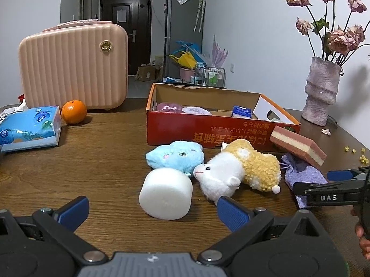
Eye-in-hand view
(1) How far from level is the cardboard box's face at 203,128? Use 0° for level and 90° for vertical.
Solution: 86 degrees.
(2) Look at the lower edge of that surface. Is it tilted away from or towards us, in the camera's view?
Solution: Away from us.
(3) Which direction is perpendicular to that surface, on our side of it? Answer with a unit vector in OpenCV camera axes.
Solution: x=0.07, y=0.52, z=-0.85
